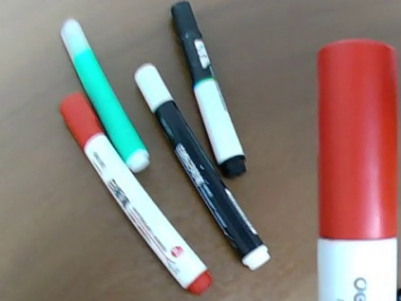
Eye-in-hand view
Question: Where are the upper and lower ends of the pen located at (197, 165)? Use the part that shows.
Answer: (140, 66) and (261, 265)

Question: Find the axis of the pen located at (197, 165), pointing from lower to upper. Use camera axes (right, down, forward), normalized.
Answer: [-0.51, -0.79, 0.35]

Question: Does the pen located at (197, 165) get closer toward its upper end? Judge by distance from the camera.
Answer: No.

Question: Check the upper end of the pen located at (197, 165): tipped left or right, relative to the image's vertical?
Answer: Left.

